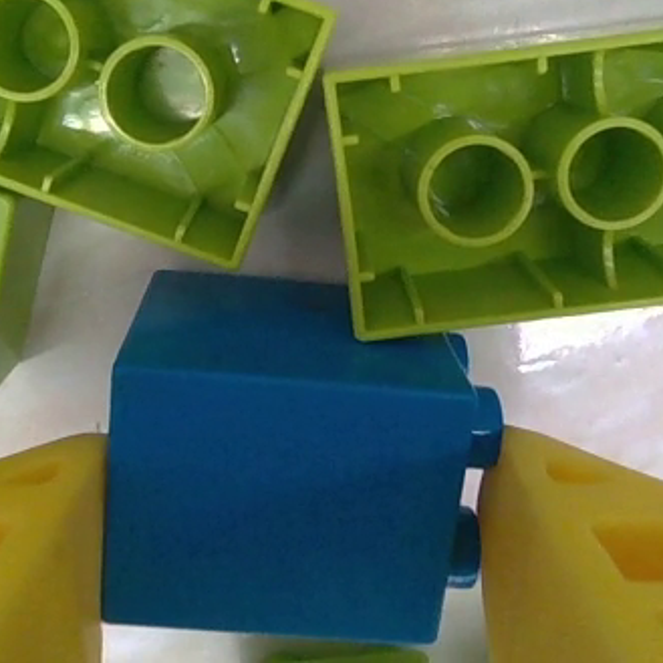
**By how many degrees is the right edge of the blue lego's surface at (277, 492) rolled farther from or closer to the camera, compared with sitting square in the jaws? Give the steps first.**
Normal (right, down, forward): [0.07, 0.37, -0.93]
Line between the fingertips: [1.00, 0.00, 0.05]
Result: Farther by 2 degrees.

